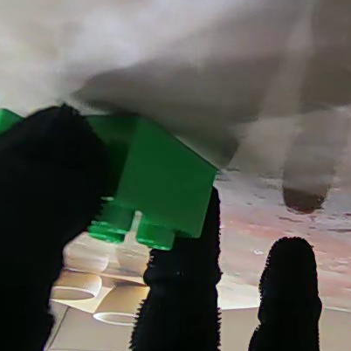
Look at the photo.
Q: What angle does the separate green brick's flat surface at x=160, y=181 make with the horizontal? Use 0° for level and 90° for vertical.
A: 89 deg
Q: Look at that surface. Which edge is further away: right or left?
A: right
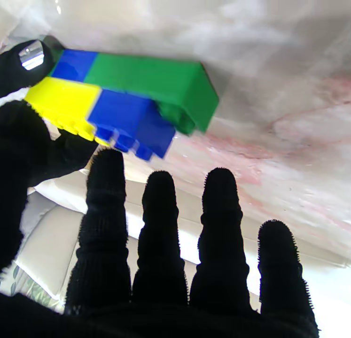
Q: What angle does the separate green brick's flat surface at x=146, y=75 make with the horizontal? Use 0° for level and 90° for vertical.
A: 86 deg
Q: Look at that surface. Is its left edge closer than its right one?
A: no
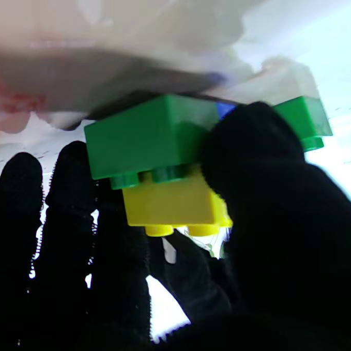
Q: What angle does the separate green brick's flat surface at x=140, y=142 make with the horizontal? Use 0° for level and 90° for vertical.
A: 89 deg
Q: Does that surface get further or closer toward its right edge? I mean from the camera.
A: closer
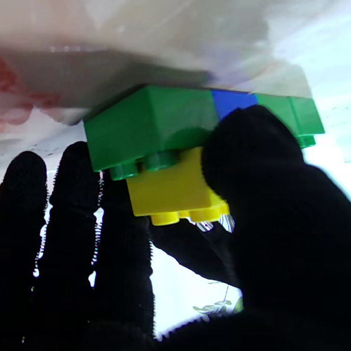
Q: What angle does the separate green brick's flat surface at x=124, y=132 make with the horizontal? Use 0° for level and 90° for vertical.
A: 90 deg
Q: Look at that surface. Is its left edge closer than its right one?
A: no
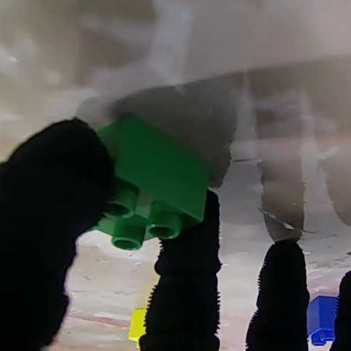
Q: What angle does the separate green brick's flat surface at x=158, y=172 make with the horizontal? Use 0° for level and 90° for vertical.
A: 85 deg
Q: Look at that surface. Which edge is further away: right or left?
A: right
